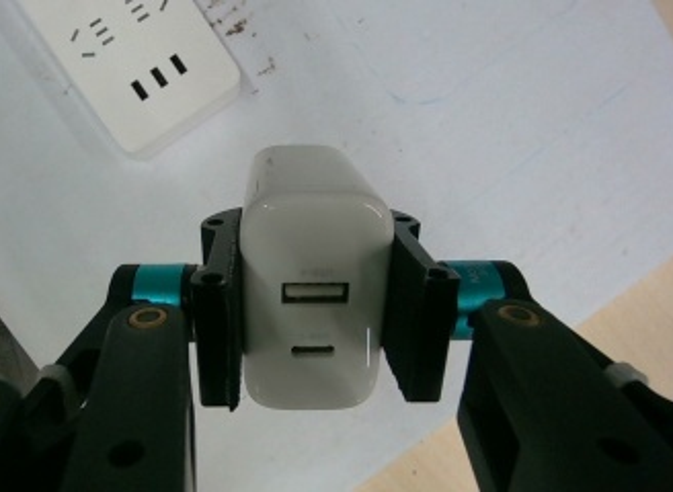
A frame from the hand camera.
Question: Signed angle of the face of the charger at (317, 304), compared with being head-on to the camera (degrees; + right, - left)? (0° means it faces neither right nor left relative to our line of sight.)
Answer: 8

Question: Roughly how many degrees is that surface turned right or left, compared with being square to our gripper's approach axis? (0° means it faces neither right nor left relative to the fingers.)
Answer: 0 degrees.

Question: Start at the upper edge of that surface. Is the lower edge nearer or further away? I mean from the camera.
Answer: Further away.

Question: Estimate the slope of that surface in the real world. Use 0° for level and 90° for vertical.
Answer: 15 degrees.

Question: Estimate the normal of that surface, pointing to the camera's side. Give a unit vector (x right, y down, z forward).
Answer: [0.17, 0.29, -0.94]

